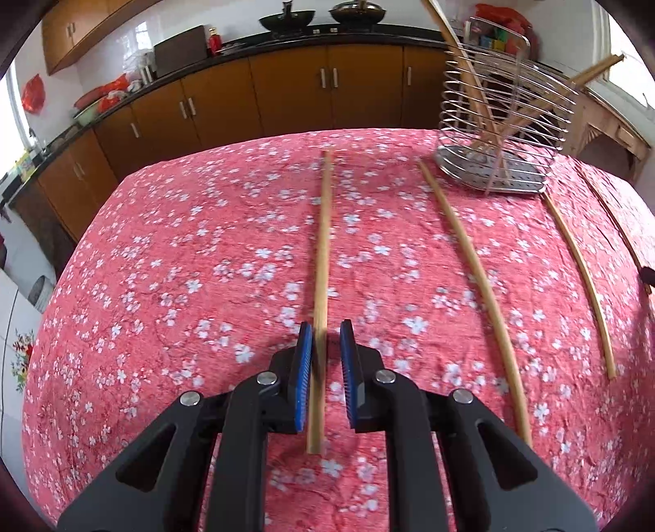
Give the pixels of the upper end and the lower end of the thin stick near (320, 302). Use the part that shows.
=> (328, 150) and (314, 453)
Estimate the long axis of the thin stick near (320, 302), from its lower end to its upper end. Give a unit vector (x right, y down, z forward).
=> [0.03, -0.79, 0.62]
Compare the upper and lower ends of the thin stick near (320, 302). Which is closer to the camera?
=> Lower
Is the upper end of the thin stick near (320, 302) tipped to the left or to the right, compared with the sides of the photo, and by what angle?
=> Right by 3°
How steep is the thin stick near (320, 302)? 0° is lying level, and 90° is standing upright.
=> 0°
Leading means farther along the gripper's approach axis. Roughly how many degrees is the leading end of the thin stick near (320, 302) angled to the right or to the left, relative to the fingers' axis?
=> Right by 2°
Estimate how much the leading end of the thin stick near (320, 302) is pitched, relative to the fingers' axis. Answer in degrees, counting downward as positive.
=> -37
